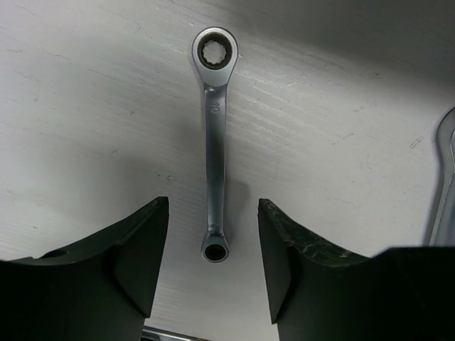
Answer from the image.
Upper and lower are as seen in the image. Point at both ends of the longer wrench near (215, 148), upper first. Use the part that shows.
(216, 27) and (215, 262)
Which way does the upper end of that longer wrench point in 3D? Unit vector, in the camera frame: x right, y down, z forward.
[0.02, -0.92, -0.40]
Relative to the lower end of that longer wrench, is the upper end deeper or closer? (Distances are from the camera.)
Closer
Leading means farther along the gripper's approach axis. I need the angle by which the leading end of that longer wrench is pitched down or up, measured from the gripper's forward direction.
63° up
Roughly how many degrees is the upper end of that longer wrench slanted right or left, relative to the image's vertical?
0°
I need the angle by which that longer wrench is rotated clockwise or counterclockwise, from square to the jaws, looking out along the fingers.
1° clockwise
